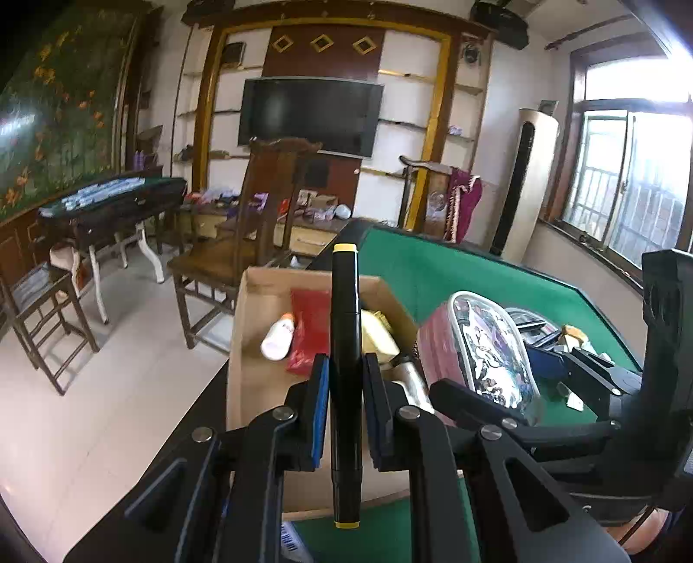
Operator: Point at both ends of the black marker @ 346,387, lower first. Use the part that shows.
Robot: 347,528 and 345,243
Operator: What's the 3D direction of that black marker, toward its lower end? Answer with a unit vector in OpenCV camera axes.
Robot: [0.01, 0.92, -0.38]
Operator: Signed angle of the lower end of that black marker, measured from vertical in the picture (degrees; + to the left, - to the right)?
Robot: -1
